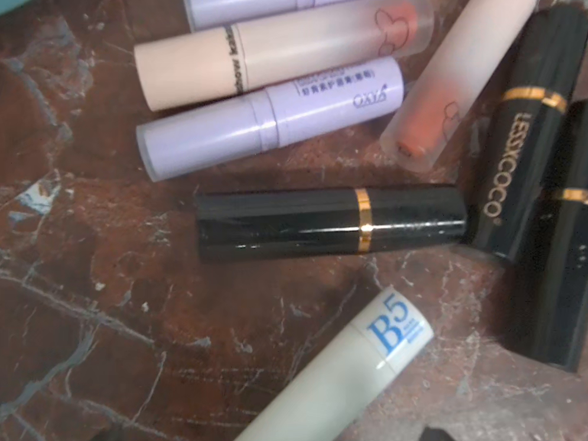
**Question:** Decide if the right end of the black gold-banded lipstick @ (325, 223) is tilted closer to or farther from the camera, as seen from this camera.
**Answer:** farther from the camera

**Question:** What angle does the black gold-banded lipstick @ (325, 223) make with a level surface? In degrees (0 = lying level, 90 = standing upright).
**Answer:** 1 deg

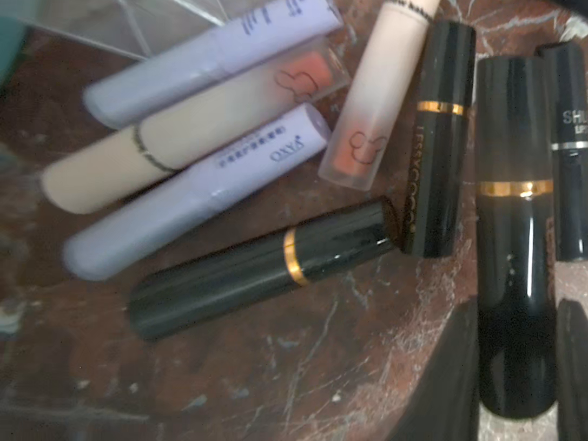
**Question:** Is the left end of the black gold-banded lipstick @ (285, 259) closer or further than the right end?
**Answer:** further

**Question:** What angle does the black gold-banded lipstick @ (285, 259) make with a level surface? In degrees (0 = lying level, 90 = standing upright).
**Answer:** 1 deg

